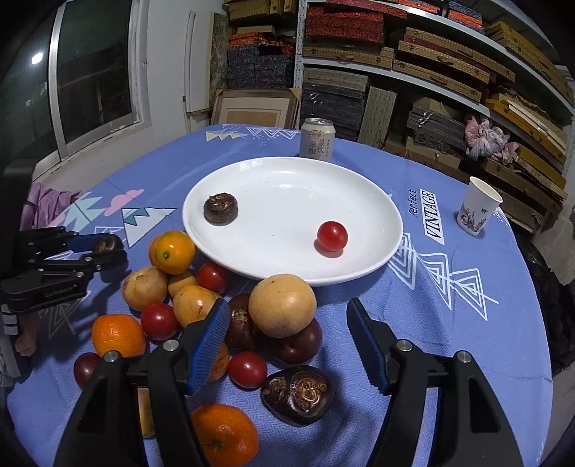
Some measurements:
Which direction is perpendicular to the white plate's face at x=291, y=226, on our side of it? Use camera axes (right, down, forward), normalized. x=0.06, y=-0.76, z=-0.64
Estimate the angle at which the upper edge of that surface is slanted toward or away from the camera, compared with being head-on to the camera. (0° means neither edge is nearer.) 52° away from the camera
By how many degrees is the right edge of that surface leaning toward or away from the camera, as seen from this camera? 7° away from the camera
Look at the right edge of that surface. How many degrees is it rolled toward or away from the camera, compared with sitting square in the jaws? 3° away from the camera
